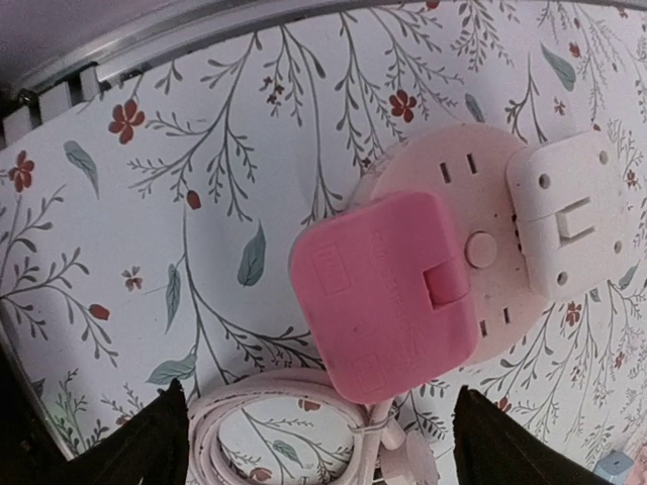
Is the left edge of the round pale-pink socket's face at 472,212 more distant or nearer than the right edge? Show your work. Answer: Normal (right, down, forward): x=0.13, y=0.12, z=-0.98
Result: nearer
